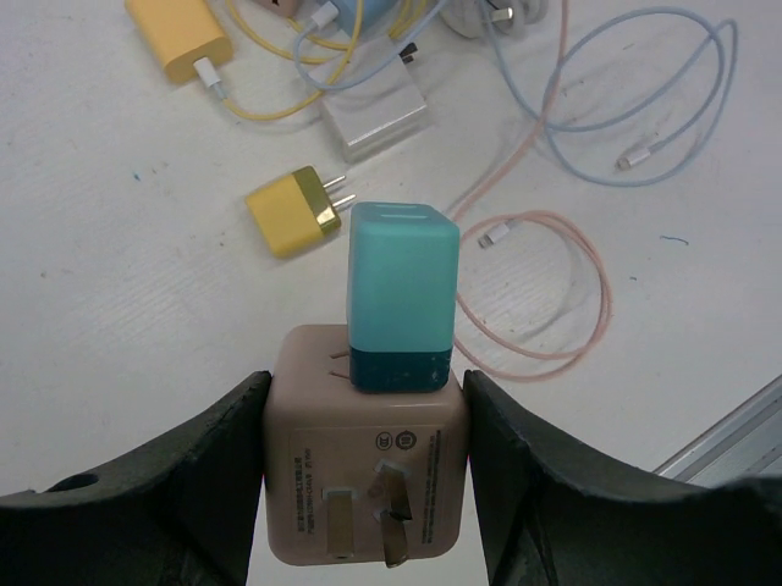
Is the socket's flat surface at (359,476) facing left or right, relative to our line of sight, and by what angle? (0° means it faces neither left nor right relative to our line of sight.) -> 3° right
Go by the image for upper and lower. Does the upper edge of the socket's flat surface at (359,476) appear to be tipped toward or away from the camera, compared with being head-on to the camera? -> toward the camera
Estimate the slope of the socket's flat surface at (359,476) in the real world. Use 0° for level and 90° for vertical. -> 17°
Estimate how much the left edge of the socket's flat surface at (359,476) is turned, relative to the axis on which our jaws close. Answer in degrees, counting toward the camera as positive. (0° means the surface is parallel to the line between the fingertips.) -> 6
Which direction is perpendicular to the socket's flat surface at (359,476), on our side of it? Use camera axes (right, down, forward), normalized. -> (0.10, 0.26, -0.96)
